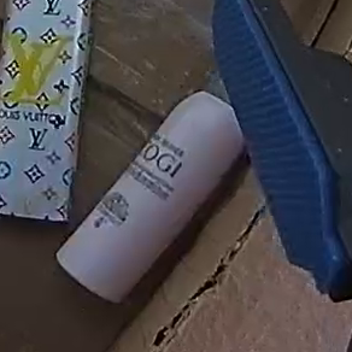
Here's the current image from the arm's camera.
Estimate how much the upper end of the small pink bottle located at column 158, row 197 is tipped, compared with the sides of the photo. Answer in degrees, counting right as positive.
38

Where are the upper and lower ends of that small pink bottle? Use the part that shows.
column 227, row 103 and column 83, row 288

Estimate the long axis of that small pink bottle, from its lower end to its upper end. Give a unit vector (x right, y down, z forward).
(0.58, -0.81, 0.03)

